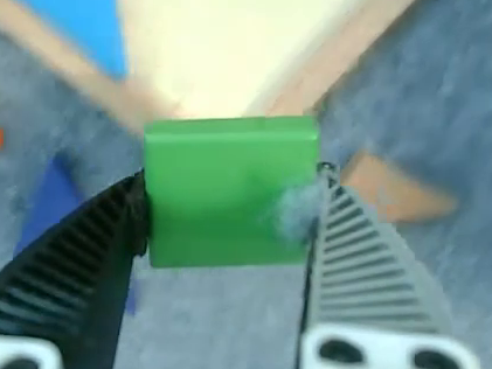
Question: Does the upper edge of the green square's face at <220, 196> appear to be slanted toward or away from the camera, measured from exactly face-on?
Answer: toward

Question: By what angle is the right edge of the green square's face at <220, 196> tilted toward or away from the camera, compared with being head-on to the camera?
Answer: away by 1°

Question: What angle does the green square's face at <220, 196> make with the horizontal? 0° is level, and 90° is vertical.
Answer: 4°

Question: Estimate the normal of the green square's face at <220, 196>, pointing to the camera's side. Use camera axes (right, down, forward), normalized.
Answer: (0.06, 0.38, -0.92)

